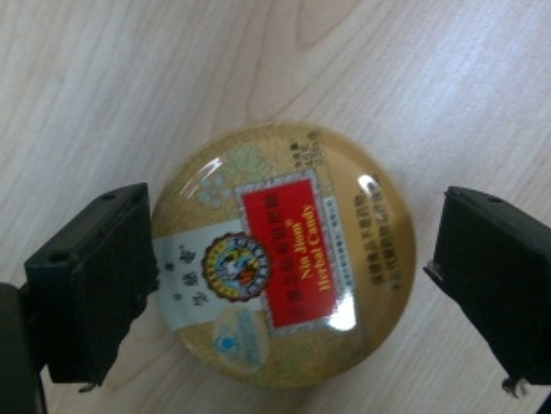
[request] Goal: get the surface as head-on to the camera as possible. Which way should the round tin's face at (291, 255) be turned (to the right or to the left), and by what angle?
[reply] Turn it left by 2°.
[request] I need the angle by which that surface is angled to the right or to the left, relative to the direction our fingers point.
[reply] Left by 3°.
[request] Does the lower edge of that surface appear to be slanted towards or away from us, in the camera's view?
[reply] Away.
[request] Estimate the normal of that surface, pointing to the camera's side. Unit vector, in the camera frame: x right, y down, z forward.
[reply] (0.00, 0.09, -1.00)
